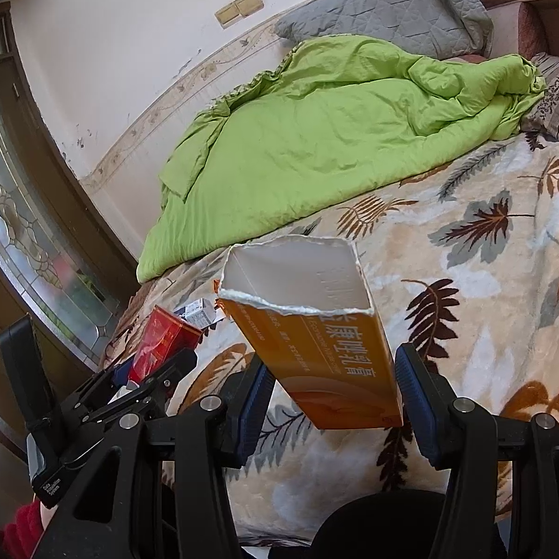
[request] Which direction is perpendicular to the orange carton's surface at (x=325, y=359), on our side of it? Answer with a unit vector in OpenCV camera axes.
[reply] [-0.22, 0.65, -0.73]
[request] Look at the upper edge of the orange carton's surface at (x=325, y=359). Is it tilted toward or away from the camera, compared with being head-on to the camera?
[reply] toward the camera
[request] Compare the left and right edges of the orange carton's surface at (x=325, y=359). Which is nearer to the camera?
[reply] the right edge
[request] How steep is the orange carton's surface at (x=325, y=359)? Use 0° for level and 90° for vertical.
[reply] 89 degrees
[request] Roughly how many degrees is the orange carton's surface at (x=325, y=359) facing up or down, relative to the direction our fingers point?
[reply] 24 degrees down
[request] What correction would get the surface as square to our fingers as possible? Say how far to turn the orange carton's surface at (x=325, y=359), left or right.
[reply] turn it 5 degrees right
